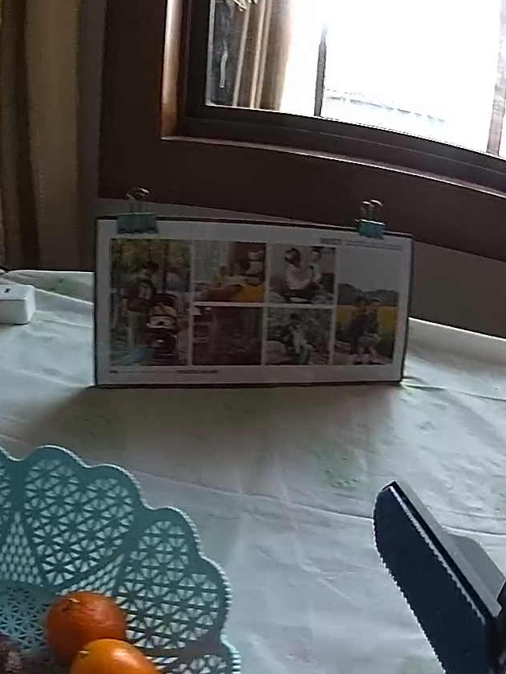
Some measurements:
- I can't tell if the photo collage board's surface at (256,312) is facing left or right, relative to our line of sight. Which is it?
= Right.
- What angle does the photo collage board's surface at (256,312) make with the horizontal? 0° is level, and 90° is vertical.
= 72 deg.
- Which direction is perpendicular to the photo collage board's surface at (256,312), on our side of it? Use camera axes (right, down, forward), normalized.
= [0.26, 0.17, -0.95]
